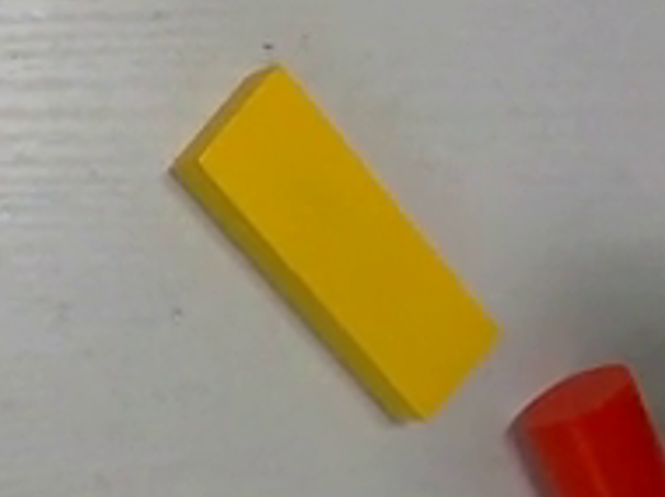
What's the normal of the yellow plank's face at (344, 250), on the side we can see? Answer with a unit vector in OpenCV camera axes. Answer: (0.45, -0.02, -0.89)
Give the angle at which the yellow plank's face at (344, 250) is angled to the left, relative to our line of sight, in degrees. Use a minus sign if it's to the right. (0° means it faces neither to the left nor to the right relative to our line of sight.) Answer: -27
